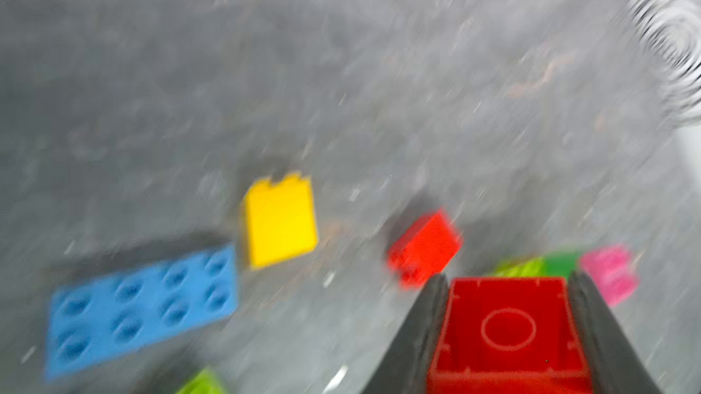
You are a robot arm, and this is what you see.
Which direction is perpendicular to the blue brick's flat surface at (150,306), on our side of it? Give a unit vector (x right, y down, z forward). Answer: [0.33, -0.02, -0.94]
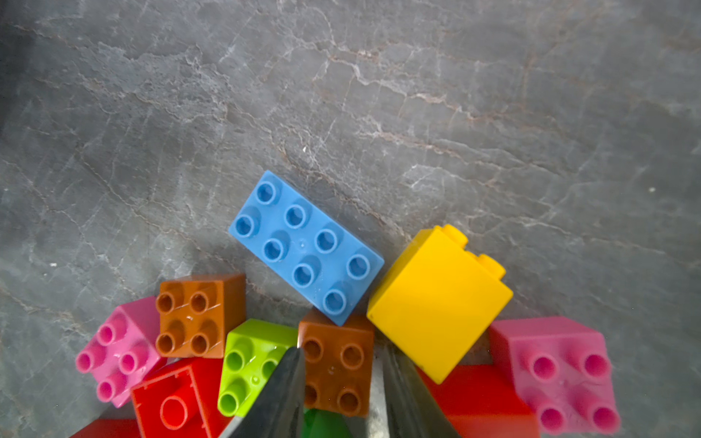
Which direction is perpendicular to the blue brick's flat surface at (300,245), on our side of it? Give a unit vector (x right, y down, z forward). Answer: [-0.13, -0.04, -0.99]
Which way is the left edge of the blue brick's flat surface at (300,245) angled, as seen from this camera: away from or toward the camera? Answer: away
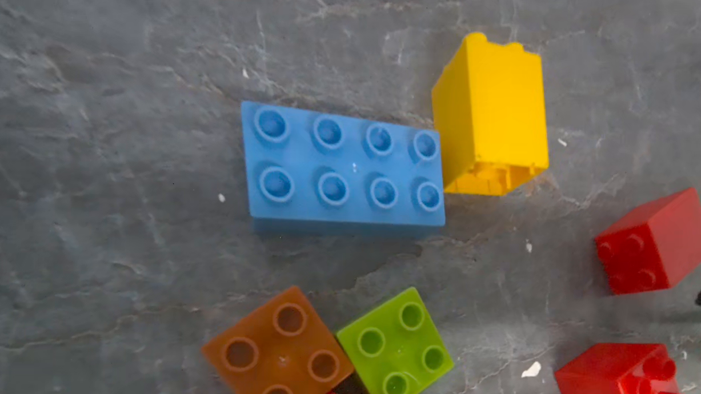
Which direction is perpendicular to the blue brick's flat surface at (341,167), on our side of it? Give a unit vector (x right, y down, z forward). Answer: [0.20, -0.30, -0.93]
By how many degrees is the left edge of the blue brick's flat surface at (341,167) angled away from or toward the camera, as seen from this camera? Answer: toward by 11°
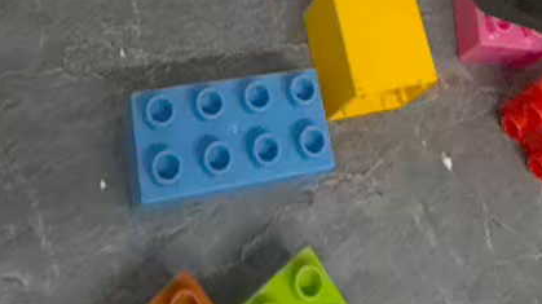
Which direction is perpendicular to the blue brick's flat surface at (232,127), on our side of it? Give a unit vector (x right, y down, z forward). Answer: [0.28, -0.22, -0.93]
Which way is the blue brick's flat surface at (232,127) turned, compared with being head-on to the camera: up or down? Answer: up
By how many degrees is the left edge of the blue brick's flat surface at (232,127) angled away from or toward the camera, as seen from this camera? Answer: toward by 15°
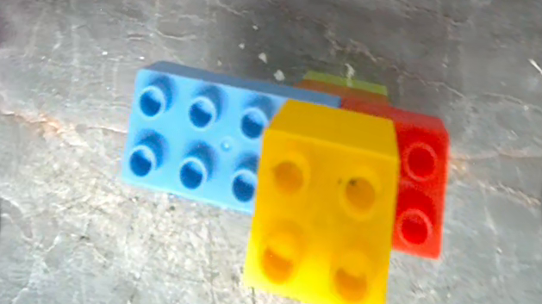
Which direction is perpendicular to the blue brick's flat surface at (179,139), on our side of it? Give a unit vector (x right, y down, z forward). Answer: [-0.21, 0.19, -0.96]
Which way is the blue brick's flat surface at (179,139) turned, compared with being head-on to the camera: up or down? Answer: down
